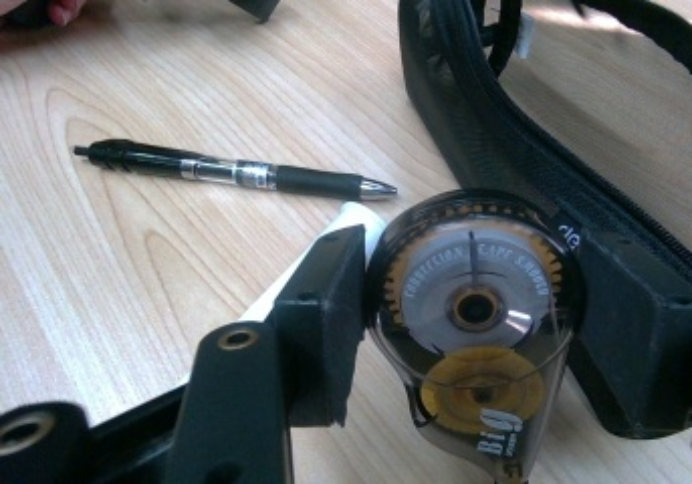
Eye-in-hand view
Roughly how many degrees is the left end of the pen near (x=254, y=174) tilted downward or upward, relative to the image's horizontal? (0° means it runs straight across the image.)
8° up.
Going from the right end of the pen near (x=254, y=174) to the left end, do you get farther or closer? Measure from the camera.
Farther.
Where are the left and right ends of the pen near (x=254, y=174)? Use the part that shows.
(x=73, y=150) and (x=396, y=193)
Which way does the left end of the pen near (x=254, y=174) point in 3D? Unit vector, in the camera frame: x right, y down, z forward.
[-0.97, -0.14, 0.19]
